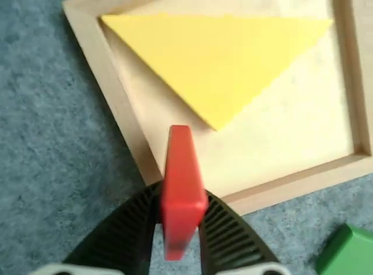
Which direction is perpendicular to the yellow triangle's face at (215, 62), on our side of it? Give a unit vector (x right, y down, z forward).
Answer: (0.04, 0.30, -0.95)
